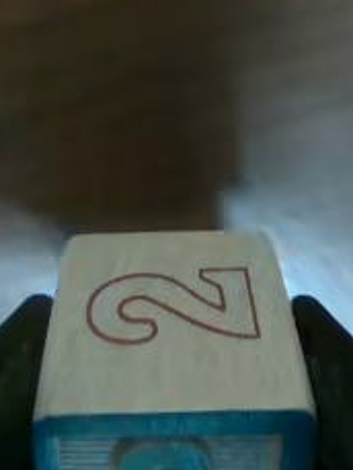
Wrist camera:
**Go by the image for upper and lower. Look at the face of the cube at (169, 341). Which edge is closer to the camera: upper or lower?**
the lower edge

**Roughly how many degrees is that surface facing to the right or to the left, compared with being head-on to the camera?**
1 degree to the right

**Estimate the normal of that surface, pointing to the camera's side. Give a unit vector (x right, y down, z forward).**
x=0.02, y=-0.75, z=-0.66

